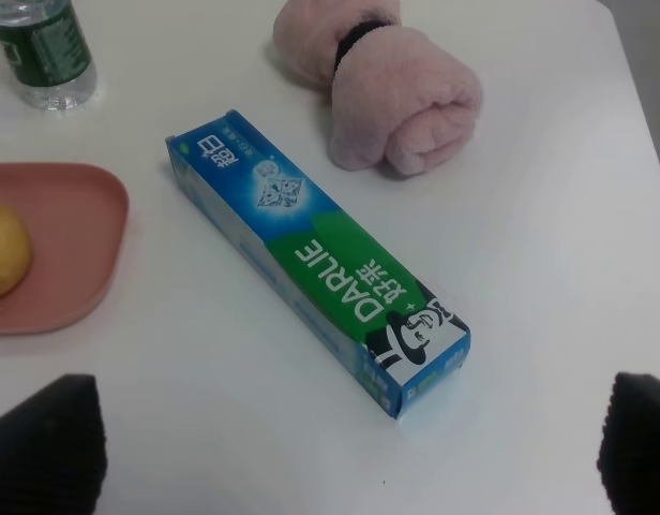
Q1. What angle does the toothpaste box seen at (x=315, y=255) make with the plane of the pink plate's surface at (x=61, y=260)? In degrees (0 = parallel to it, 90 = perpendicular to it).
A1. 0 degrees

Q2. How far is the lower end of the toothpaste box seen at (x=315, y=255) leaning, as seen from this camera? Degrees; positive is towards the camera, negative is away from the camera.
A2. 29

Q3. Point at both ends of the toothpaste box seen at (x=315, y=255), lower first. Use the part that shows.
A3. (x=442, y=385) and (x=184, y=122)

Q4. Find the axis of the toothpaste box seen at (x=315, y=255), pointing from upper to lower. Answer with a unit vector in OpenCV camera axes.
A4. (0.63, 0.64, -0.43)

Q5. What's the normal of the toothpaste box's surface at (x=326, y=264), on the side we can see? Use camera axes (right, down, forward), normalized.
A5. (0.02, -0.58, -0.82)

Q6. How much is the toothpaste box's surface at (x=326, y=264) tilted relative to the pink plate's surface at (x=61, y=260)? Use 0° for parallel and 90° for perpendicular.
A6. 0 degrees

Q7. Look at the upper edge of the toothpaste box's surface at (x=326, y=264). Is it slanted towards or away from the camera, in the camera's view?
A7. Away

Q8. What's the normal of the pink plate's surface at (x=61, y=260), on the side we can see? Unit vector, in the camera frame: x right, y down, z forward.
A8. (0.02, -0.57, -0.82)

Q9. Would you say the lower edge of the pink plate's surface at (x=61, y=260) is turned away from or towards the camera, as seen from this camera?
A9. Towards

